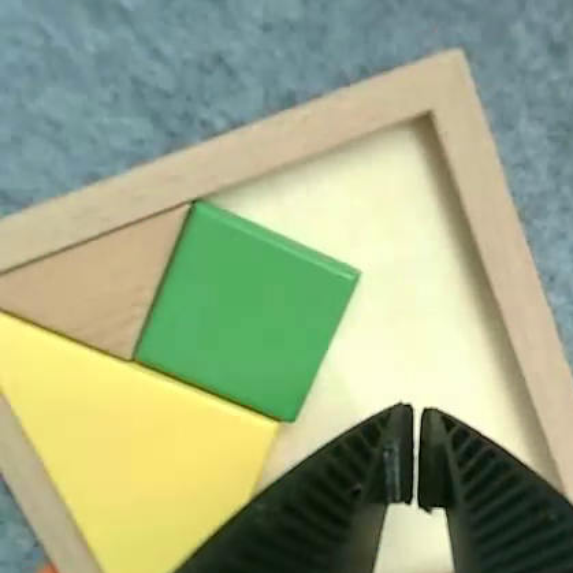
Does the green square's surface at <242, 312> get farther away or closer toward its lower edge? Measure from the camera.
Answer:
farther away
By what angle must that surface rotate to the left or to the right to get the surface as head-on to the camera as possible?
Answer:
turn it right by 16°
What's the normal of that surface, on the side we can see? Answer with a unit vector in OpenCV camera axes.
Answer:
(-0.21, 0.15, -0.97)
